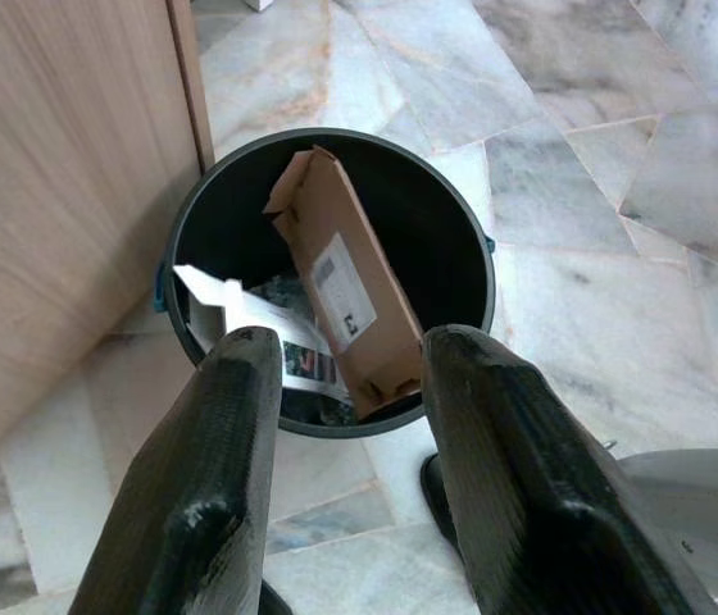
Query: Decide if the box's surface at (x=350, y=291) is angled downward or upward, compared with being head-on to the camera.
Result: down
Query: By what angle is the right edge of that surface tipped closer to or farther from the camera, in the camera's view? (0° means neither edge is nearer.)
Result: 54 degrees closer
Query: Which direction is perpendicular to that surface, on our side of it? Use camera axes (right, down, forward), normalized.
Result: x=-0.78, y=0.24, z=-0.58
